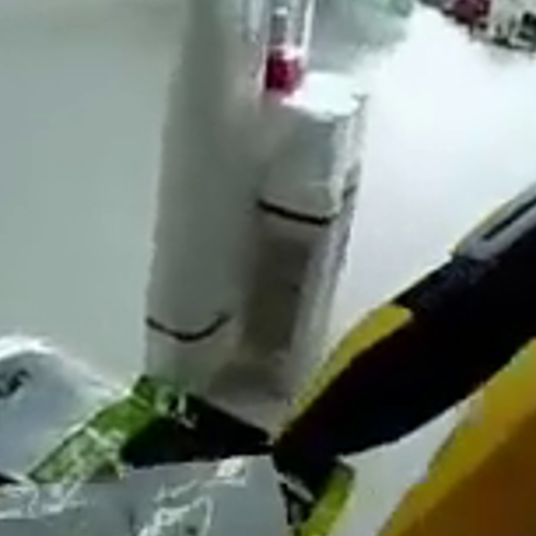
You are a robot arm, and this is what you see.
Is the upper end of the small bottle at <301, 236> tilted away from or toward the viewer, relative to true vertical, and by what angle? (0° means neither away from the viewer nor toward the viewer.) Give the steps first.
Ends: upper <328, 73>; lower <268, 399>
Axis, lower to upper (right, down, forward): [0.15, -0.89, -0.43]
Up: [0.16, -0.86, -0.48]
Result: 3 deg away from the viewer.
